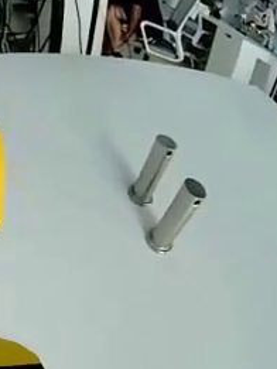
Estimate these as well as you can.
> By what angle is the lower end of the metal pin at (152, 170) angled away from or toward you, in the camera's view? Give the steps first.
Ends: lower (135, 202); upper (168, 136)
Axis, upper to lower (right, down, forward): [-0.40, 0.71, 0.57]
Result: Away from me by 32 deg
